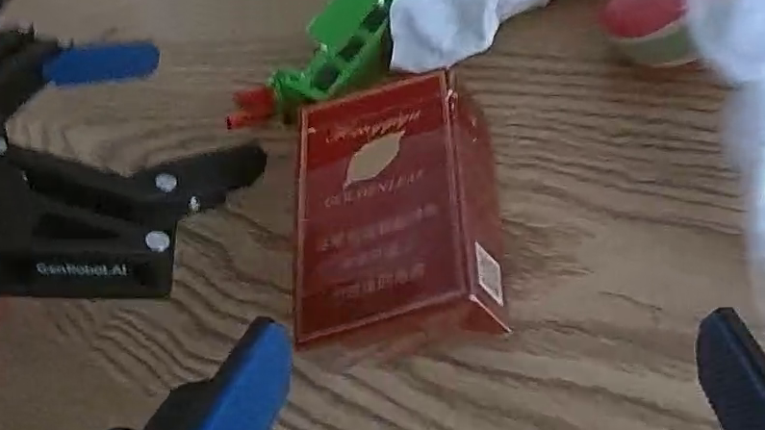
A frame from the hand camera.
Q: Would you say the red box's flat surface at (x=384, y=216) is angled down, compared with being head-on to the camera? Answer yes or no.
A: no
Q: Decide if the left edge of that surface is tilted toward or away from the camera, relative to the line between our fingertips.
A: away
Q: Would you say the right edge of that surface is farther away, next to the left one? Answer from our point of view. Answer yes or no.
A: no
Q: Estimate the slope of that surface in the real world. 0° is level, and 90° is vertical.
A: 1°
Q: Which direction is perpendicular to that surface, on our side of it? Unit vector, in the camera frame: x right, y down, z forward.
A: x=-0.37, y=-0.50, z=-0.78
